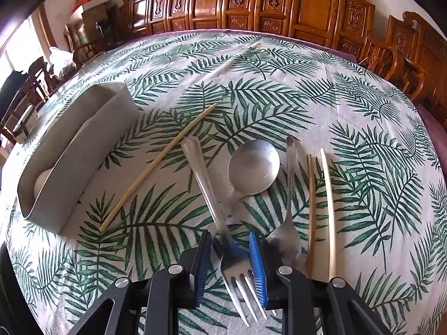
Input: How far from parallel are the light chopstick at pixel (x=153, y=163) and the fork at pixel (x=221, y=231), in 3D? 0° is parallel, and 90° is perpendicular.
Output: 53 degrees.
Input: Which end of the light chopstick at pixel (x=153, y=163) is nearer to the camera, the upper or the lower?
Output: Lower.
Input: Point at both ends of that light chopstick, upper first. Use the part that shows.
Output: (x=216, y=103) and (x=100, y=232)
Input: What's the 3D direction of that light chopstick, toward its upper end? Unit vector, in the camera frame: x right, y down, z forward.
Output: (0.57, -0.71, 0.41)
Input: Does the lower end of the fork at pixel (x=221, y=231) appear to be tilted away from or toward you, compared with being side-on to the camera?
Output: Toward.
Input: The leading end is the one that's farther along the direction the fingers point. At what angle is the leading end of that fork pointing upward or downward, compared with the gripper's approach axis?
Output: Up by 49 degrees.
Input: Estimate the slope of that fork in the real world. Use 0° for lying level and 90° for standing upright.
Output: 0 degrees.
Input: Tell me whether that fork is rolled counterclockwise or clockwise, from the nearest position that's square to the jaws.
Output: CCW.
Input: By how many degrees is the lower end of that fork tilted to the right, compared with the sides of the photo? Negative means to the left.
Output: 19
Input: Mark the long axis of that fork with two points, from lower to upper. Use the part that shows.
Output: (x=255, y=324) and (x=191, y=136)
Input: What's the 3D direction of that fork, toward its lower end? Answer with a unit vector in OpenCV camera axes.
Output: (0.31, 0.78, -0.55)
